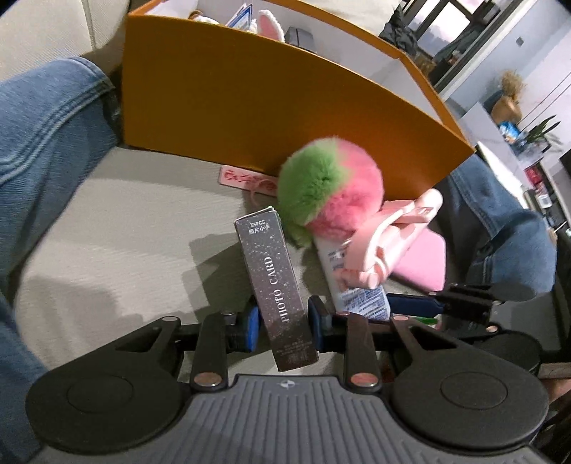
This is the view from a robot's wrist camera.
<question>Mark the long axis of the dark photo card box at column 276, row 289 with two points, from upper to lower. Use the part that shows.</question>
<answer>column 255, row 210 and column 297, row 367</answer>
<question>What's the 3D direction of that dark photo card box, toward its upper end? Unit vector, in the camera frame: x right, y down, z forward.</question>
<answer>x=-0.26, y=-0.95, z=0.19</answer>
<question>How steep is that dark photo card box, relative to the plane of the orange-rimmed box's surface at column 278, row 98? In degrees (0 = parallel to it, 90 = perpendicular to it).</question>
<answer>67 deg</answer>
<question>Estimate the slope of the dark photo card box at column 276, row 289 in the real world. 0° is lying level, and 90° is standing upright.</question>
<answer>9 deg</answer>
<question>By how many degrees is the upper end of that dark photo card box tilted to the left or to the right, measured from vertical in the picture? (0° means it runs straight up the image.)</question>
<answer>left by 15 deg</answer>
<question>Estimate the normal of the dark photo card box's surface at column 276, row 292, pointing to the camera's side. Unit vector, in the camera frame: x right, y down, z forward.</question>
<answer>x=-0.01, y=-0.18, z=-0.98</answer>
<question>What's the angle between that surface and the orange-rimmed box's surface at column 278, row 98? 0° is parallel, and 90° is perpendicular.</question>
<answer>72 deg</answer>
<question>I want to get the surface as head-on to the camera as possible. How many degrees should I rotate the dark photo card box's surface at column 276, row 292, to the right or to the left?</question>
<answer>turn it right by 2 deg</answer>
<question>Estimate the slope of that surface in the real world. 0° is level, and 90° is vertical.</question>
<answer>28 deg</answer>
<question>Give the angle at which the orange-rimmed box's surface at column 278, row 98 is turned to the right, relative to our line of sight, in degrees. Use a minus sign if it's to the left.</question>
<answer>-1</answer>
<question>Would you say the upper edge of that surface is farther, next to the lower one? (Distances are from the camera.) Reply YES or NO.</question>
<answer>NO</answer>
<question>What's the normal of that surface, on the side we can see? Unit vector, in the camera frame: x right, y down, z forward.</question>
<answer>x=0.00, y=0.87, z=-0.49</answer>
